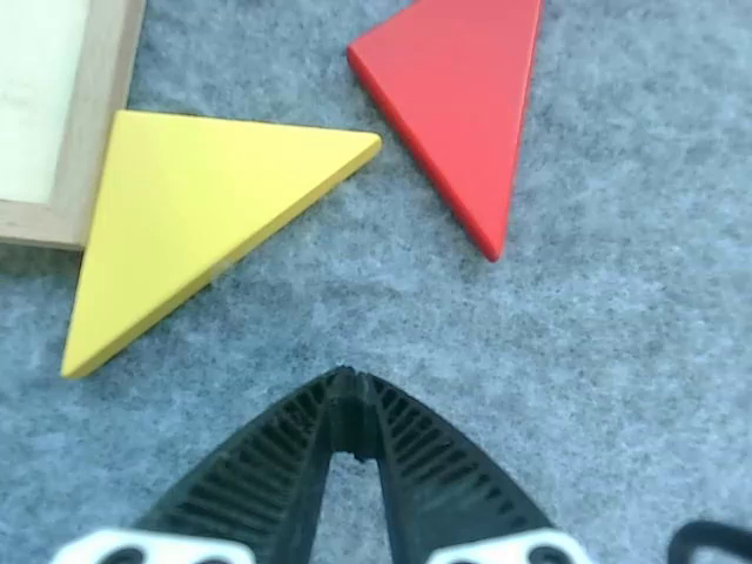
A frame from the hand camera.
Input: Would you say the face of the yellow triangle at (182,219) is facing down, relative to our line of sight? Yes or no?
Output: No
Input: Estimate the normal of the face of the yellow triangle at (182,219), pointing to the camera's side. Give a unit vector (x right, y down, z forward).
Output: [-0.03, -0.16, -0.99]
